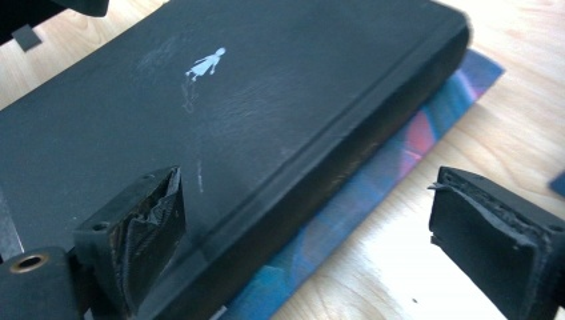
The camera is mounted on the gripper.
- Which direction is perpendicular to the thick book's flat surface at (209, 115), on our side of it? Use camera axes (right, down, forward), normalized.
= (-0.16, -0.44, -0.88)
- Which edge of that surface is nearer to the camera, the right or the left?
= right
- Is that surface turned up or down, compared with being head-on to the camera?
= up
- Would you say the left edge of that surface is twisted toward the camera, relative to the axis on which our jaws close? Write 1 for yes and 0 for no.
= 0
